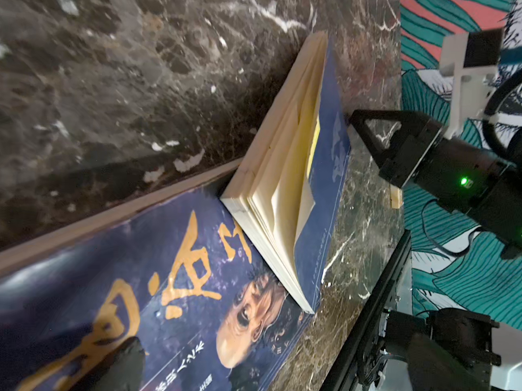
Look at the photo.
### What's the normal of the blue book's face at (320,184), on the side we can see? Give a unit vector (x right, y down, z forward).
(0.88, 0.03, -0.48)

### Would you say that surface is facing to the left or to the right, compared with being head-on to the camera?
Right

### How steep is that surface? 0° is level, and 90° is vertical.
10 deg

